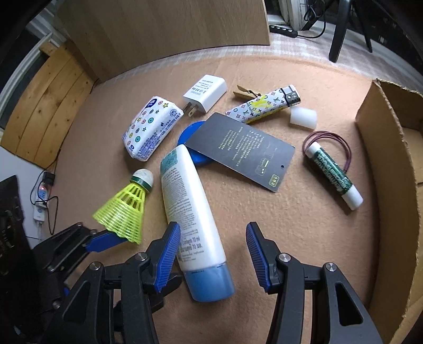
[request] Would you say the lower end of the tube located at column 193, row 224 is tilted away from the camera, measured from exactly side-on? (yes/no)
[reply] No
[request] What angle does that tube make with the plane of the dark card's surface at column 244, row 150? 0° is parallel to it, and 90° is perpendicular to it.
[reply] 4 deg
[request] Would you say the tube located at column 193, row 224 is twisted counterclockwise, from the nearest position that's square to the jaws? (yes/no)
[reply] Yes
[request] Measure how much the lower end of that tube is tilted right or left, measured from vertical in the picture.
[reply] 17 deg right
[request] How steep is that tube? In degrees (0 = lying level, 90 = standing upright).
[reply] 3 deg
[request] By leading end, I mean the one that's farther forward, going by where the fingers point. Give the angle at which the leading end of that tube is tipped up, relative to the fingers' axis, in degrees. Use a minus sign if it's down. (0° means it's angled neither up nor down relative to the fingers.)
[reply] 56
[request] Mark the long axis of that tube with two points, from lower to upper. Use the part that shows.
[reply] column 218, row 300 and column 172, row 146
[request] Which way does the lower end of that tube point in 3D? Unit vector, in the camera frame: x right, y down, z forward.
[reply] [0.30, 0.88, -0.38]
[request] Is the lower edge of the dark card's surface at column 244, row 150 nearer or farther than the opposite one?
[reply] Nearer
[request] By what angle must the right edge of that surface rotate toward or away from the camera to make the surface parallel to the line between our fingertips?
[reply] Turn it 9 deg away from the camera
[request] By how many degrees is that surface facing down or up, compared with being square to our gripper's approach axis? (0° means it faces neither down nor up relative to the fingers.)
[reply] 27 deg up
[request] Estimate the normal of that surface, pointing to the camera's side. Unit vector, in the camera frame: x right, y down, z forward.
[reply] [-0.15, -0.27, -0.95]
